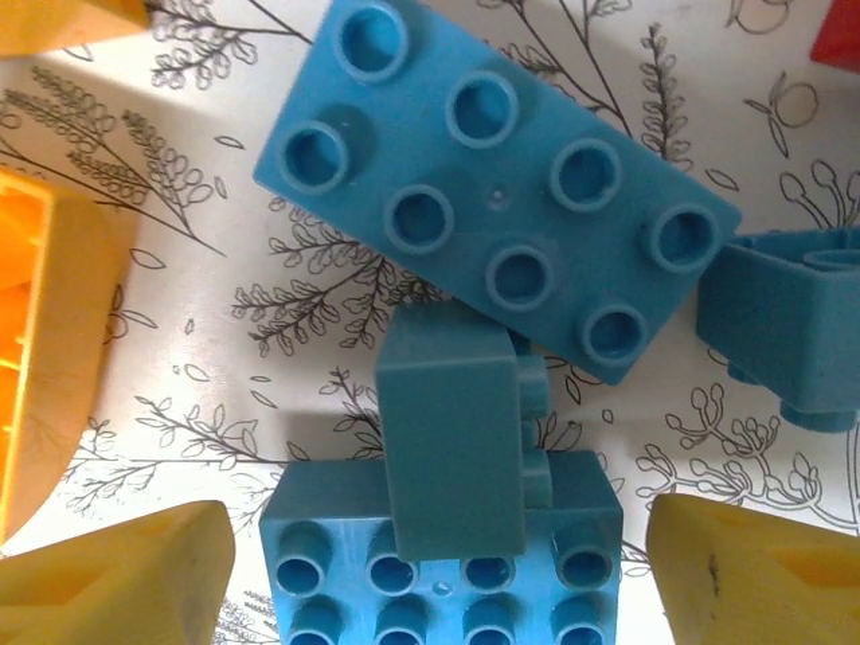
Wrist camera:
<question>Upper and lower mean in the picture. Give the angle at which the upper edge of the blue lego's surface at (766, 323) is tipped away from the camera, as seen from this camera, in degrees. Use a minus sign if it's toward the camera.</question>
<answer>-7</answer>
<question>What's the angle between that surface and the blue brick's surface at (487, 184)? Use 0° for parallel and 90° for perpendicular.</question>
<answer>88 deg.</answer>
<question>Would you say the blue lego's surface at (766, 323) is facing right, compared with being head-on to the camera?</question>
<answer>No.</answer>
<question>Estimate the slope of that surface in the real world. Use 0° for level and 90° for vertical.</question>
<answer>89 deg.</answer>
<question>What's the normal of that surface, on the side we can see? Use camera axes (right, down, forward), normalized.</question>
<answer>(-1.00, 0.06, 0.03)</answer>
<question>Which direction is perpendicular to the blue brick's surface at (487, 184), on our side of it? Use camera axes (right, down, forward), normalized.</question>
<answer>(-0.04, 0.28, -0.96)</answer>
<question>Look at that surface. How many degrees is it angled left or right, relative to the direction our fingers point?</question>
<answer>2 deg left.</answer>
